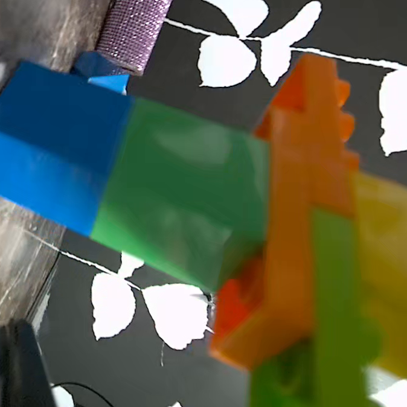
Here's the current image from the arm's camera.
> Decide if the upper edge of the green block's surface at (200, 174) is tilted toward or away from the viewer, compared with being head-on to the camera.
Away
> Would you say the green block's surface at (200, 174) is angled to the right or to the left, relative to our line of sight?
Right
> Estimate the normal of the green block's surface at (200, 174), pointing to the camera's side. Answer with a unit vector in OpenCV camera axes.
(0.34, -0.52, -0.79)
